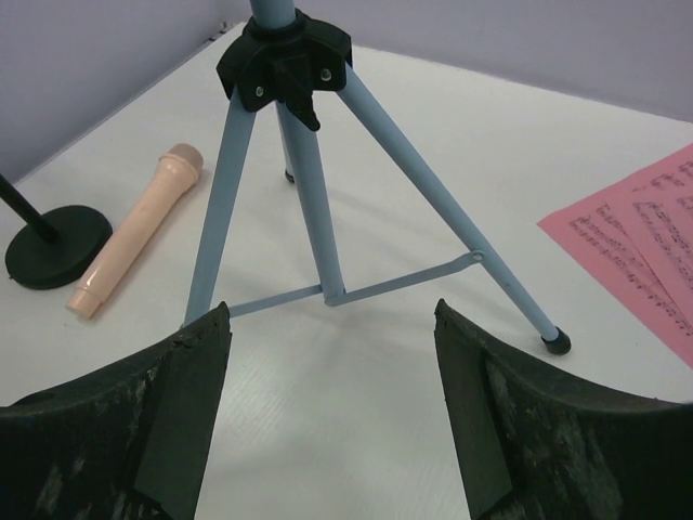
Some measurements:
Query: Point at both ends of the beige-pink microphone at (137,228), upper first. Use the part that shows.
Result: (194,147) and (77,315)
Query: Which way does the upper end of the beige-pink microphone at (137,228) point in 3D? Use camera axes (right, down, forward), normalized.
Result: (0.32, -0.82, 0.48)
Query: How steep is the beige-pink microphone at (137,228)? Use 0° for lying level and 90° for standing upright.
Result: 4°
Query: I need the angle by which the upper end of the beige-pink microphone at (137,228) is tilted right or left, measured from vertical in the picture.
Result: 35° right
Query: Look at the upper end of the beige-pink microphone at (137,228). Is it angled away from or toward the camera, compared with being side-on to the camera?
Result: Away from the camera
